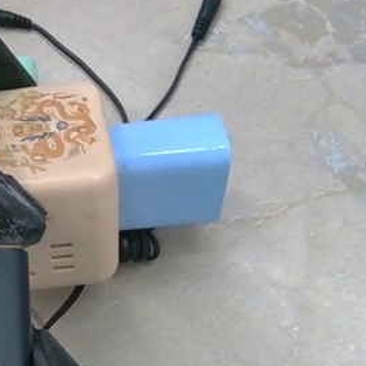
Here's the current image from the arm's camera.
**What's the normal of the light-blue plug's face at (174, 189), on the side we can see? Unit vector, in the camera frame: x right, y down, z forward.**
x=0.21, y=0.61, z=-0.76

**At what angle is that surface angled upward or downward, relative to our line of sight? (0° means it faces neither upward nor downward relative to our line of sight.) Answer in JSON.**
{"direction": "down", "degrees": 39}

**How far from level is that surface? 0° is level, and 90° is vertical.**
64°

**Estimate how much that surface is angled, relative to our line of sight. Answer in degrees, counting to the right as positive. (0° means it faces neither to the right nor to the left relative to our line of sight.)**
15

